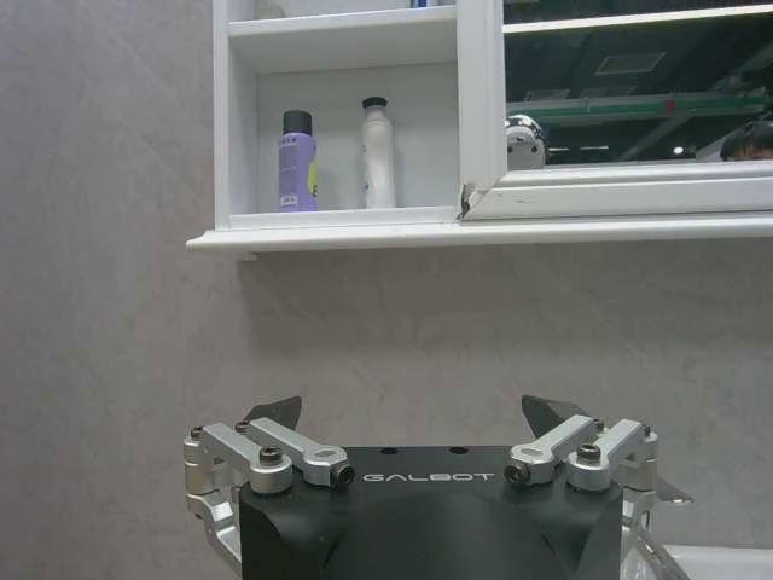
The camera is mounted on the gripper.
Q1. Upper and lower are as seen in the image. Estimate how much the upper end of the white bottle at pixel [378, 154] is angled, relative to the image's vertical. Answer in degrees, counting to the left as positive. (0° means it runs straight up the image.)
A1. 2

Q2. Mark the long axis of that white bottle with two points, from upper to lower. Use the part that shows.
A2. [376, 97] and [380, 207]

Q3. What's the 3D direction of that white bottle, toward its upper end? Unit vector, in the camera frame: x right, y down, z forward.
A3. [-0.04, -1.00, 0.05]

